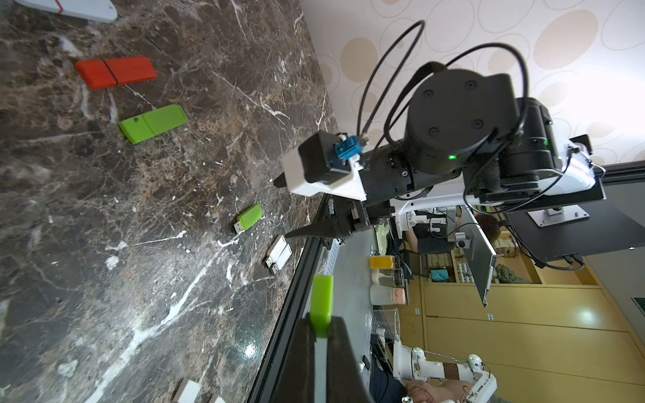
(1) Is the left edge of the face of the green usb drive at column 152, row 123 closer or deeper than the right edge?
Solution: closer
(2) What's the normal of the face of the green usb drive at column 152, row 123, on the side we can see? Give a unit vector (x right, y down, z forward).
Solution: (0.90, -0.08, -0.42)
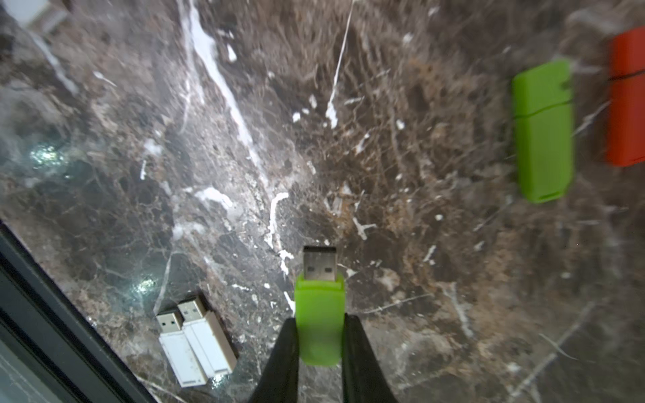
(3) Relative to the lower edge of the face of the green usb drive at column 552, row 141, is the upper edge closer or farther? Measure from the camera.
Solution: closer
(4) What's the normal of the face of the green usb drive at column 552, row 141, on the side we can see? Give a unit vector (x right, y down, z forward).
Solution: (-0.04, 0.29, -0.96)
